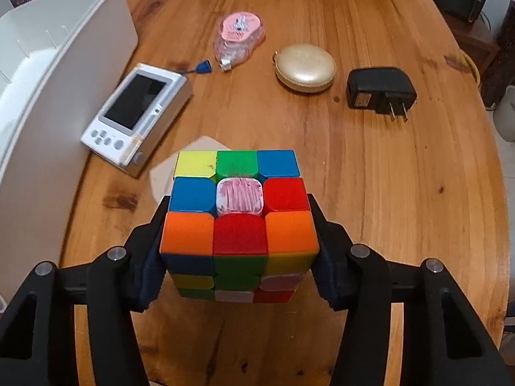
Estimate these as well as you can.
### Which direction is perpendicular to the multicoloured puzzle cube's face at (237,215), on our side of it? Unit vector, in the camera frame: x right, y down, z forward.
[0.04, -0.59, -0.80]

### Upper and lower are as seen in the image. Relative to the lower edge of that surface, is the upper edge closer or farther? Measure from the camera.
Farther

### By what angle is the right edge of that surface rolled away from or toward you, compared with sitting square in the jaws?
1° toward

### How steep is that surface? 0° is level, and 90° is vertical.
19°

